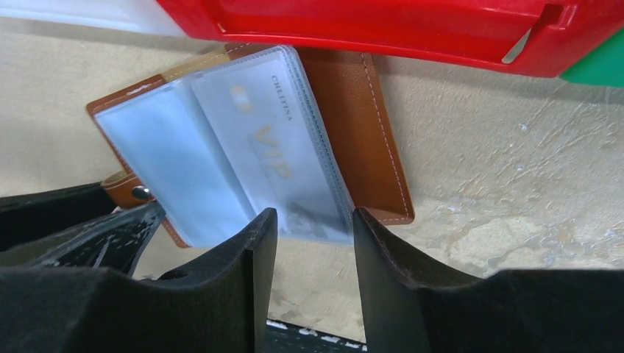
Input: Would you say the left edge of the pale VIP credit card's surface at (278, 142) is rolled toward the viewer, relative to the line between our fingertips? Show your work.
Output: Normal (right, down, forward): [-0.29, 0.51, -0.81]
Line between the fingertips: [1.00, 0.00, -0.02]
Result: no
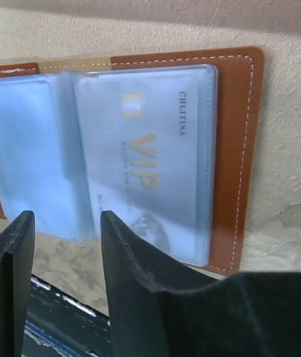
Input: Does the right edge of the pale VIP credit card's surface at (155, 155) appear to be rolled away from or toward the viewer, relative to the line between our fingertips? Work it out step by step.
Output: Normal (right, down, forward): [-0.32, 0.41, -0.85]
Line between the fingertips: [0.97, 0.00, 0.24]
Result: toward
